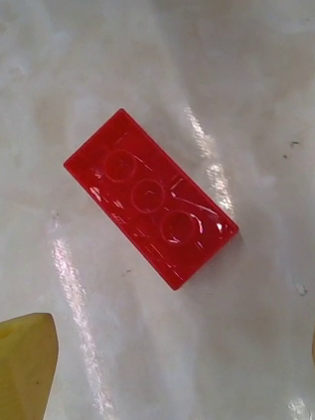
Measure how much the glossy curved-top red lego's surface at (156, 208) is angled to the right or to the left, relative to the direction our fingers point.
10° left
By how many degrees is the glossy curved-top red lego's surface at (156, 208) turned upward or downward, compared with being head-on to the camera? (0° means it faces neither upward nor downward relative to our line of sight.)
5° up
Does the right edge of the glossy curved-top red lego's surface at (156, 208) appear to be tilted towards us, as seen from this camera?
yes
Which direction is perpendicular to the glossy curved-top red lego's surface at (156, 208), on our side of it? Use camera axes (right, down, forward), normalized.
x=-0.21, y=-0.09, z=-0.97
